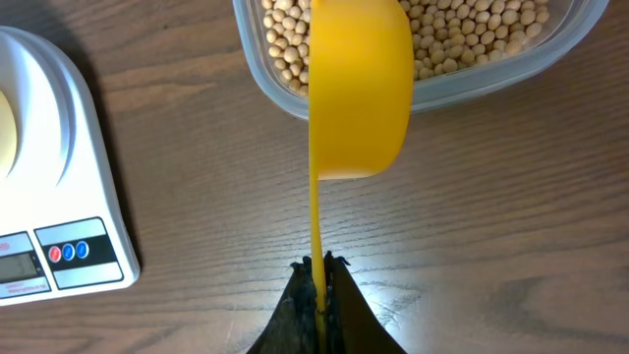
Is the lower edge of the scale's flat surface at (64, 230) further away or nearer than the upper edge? further away
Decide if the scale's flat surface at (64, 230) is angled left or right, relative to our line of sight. left
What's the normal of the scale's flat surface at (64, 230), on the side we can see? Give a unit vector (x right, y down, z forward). [-0.16, 0.19, -0.97]
